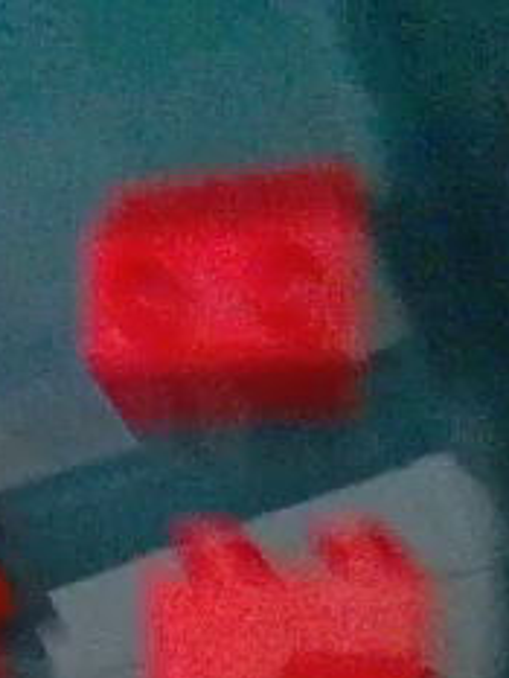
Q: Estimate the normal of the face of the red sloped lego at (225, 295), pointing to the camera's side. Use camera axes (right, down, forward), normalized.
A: x=-0.09, y=-0.31, z=-0.95
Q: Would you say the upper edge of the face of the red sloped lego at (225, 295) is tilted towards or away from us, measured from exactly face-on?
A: Away from us.
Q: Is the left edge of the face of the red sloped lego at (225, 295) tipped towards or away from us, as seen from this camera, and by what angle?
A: 7 degrees away from us.
